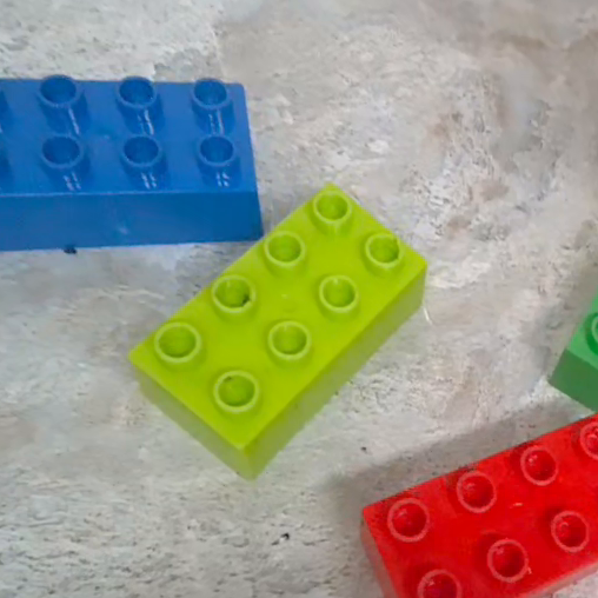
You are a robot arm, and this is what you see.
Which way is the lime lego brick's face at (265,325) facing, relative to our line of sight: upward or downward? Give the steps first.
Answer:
Normal (right, down, forward): (-0.05, -0.52, -0.85)
Result: up
